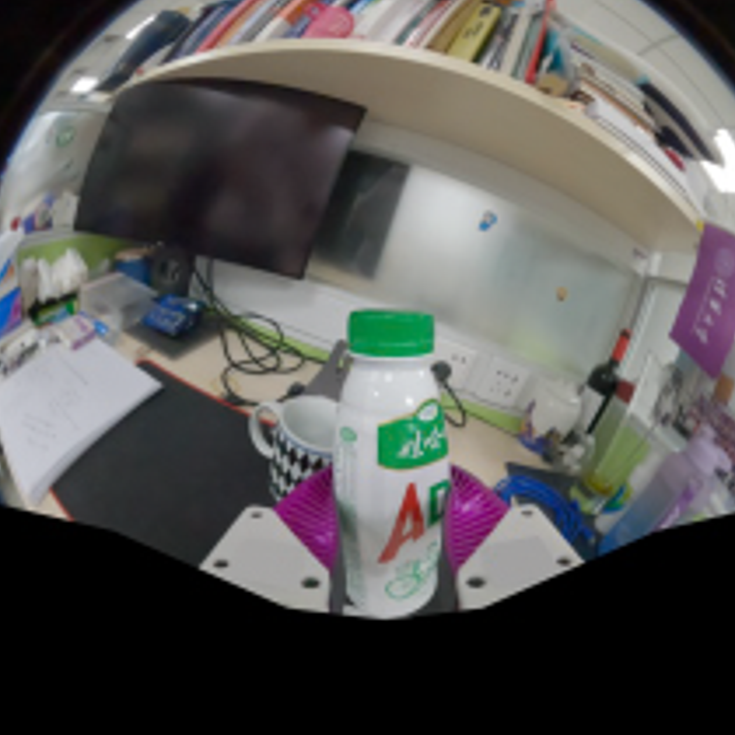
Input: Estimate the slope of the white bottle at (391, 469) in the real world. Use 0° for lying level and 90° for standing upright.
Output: 65°.
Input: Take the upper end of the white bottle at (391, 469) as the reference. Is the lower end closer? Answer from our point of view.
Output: No.
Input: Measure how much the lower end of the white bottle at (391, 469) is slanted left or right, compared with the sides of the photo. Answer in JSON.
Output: {"direction": "none", "degrees": 0}
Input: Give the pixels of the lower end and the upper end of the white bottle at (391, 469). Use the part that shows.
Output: (390, 617) and (391, 312)
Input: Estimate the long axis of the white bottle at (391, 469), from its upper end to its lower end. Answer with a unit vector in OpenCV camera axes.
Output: (0.01, 0.99, 0.11)
